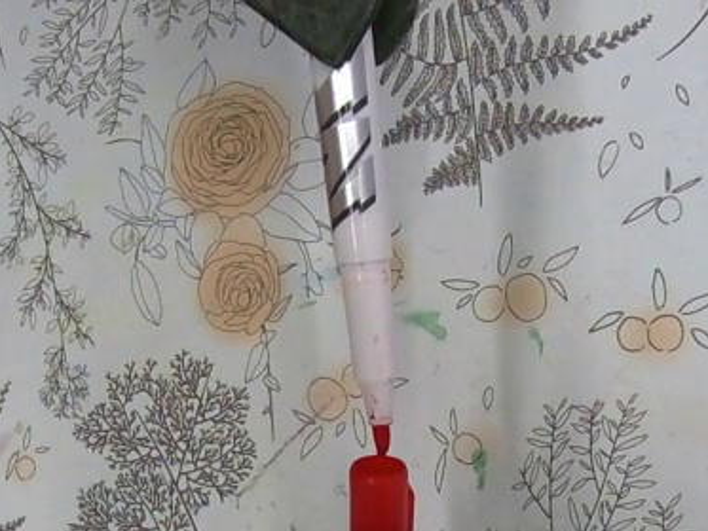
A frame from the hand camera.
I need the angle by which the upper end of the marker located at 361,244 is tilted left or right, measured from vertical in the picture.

Left by 7 degrees

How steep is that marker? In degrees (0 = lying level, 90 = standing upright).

24 degrees

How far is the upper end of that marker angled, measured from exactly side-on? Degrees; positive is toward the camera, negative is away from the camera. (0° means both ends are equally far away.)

7

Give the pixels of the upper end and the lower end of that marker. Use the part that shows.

336,38 and 383,426

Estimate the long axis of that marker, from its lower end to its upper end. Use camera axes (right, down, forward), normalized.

(-0.12, -0.98, -0.13)

